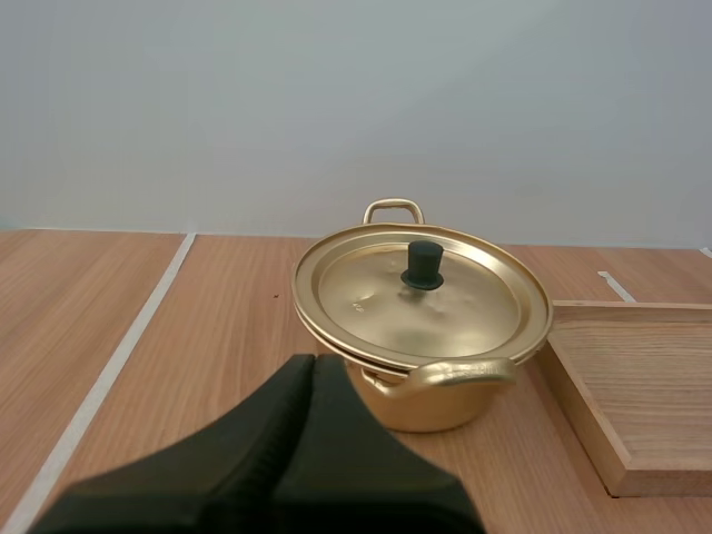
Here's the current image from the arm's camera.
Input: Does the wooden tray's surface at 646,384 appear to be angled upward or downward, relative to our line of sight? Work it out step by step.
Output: Normal (right, down, forward): (0.05, -0.85, -0.52)
Result: upward
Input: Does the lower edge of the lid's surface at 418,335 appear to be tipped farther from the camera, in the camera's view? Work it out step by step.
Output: Normal (right, down, forward): (0.05, -0.86, -0.51)
Result: no
